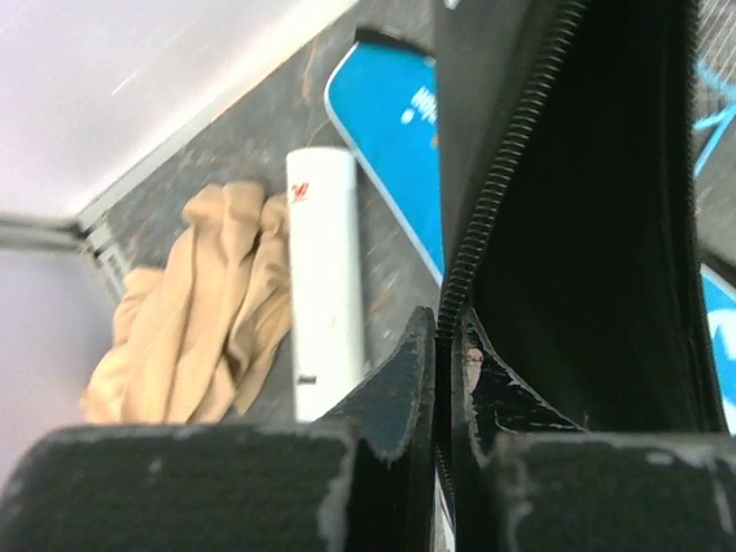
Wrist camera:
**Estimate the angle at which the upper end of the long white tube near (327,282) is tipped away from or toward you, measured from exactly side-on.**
1 degree away

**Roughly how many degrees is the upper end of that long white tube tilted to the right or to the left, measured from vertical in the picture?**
2 degrees left

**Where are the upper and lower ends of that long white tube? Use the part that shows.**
(321,148) and (332,419)

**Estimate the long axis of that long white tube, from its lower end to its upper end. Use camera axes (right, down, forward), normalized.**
[-0.05, -1.00, 0.02]

